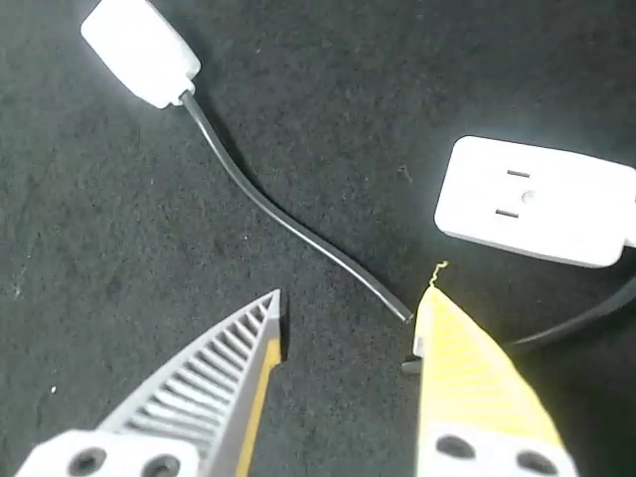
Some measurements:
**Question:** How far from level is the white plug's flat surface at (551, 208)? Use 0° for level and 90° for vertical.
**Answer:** 4 degrees

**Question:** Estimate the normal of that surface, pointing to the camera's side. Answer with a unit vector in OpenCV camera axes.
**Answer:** [-0.32, -0.05, -0.95]

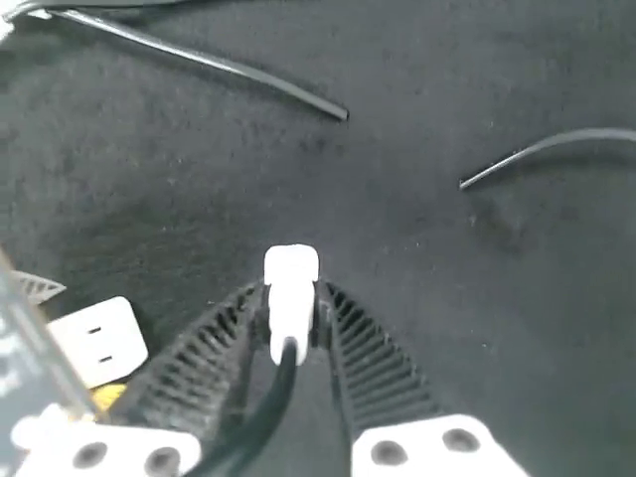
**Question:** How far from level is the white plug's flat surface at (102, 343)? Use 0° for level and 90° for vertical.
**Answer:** 2 degrees

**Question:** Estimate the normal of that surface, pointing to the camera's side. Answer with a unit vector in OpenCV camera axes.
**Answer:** [0.07, 0.00, -1.00]

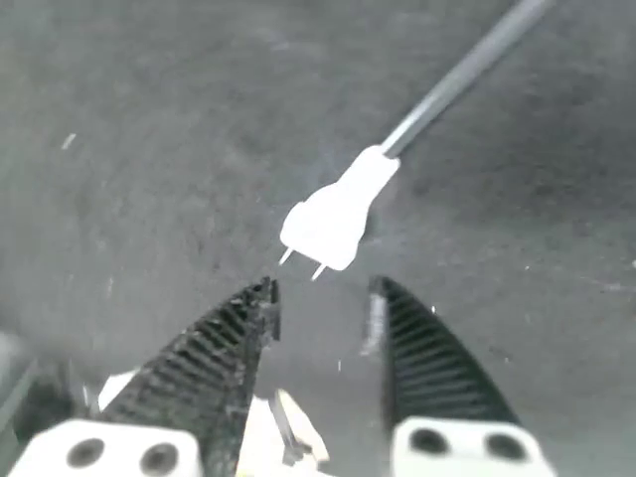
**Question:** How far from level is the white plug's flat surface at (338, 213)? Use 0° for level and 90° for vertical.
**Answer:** 0 degrees

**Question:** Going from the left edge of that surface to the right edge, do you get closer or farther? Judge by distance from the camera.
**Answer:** closer

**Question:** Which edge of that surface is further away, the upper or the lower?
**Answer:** lower

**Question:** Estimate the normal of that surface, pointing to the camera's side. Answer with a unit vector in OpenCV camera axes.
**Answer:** [-0.16, 0.68, -0.72]

